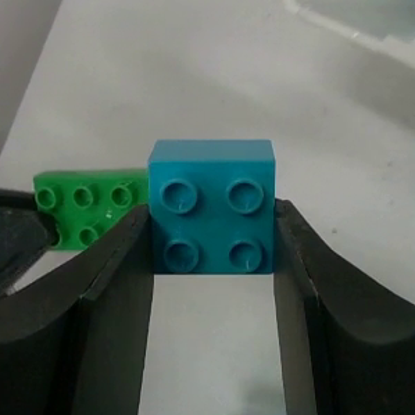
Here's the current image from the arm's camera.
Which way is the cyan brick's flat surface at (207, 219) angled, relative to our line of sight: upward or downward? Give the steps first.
Normal (right, down, forward): (-0.04, 0.33, -0.94)
Result: Down.
